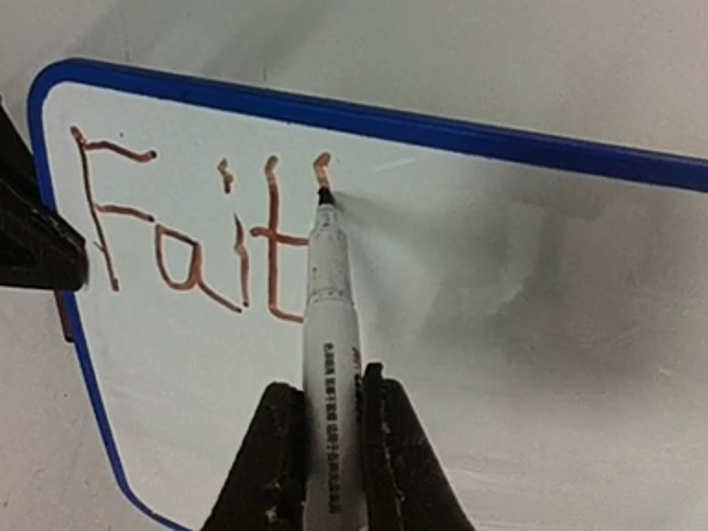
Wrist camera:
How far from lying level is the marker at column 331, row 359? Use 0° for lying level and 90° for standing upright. 31°
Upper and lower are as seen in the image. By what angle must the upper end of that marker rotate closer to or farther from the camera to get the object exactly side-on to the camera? turn it 51° closer to the camera
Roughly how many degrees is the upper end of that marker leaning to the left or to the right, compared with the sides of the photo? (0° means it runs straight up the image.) 2° left
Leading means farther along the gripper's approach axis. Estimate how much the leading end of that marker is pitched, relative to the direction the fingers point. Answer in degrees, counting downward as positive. 7
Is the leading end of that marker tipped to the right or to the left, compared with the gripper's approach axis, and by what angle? 1° left
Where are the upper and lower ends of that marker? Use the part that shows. column 325, row 188 and column 337, row 530
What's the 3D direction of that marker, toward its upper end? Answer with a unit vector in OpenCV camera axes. (-0.05, -0.57, 0.82)
